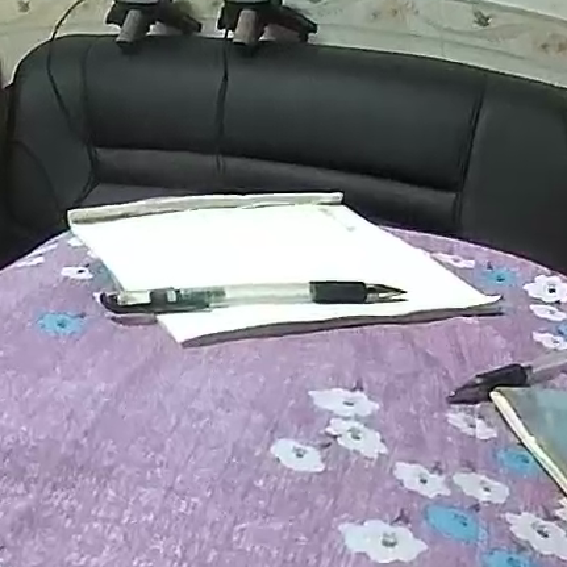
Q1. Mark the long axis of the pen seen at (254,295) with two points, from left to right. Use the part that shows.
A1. (101,308) and (407,293)

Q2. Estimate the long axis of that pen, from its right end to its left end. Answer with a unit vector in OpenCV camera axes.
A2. [-0.94, 0.09, -0.34]

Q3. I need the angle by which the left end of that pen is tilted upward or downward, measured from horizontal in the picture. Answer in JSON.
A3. {"direction": "down", "degrees": 3}

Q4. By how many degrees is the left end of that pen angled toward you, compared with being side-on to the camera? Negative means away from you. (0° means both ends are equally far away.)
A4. 19

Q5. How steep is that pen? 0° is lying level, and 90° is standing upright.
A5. 2°

